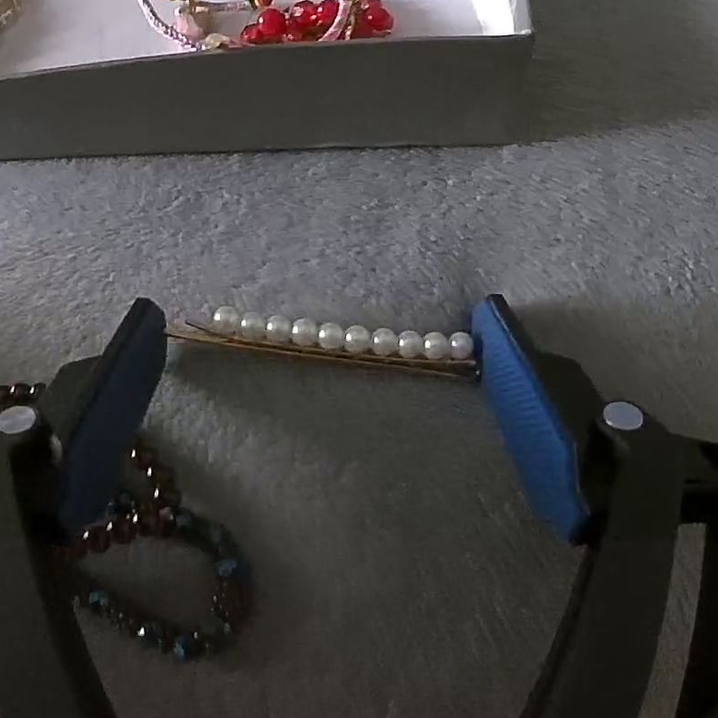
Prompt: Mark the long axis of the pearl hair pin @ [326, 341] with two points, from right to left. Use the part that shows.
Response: [481, 359] and [173, 314]

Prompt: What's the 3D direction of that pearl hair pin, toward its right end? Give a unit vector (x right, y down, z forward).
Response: (0.98, 0.14, -0.11)

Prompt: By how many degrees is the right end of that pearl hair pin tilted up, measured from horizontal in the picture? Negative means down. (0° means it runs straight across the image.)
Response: -8

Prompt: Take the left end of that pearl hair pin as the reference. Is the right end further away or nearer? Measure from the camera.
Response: nearer

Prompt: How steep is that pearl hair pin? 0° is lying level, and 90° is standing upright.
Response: 0°

